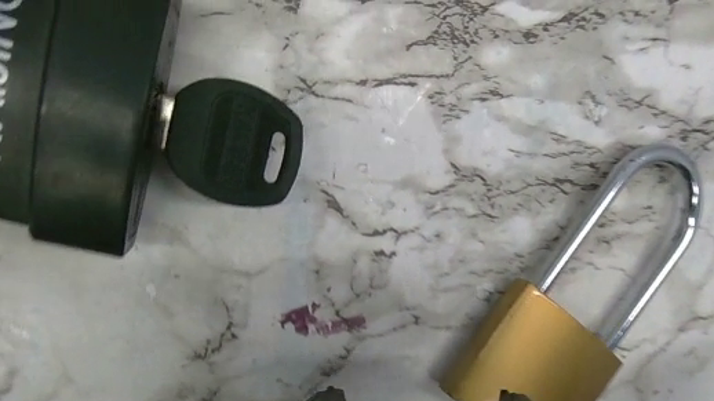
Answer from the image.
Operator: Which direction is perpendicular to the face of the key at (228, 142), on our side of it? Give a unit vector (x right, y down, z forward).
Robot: (0.28, 0.10, -0.96)
